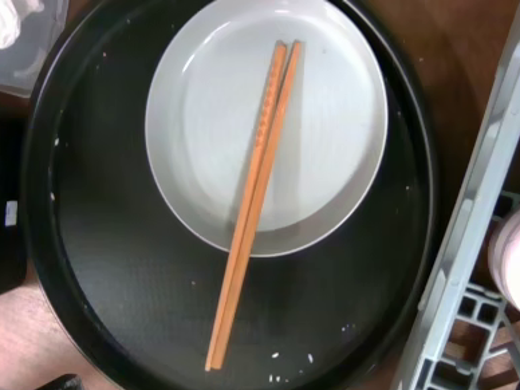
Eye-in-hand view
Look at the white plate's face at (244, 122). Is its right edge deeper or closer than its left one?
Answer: Closer.
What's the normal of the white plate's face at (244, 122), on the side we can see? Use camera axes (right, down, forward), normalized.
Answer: x=-0.41, y=0.02, z=-0.91
